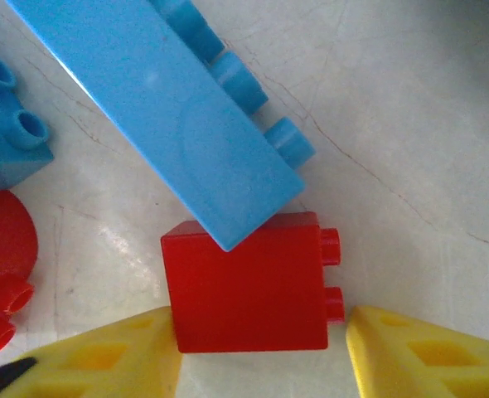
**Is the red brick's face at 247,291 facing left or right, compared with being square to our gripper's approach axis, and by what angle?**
5 deg left

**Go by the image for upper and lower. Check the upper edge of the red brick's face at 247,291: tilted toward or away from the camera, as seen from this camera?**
toward the camera

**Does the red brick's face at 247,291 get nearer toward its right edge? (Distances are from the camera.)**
yes

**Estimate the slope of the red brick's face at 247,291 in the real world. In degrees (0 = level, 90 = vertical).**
2 deg

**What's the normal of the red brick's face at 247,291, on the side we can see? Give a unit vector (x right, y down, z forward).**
[-0.14, 0.21, -0.97]

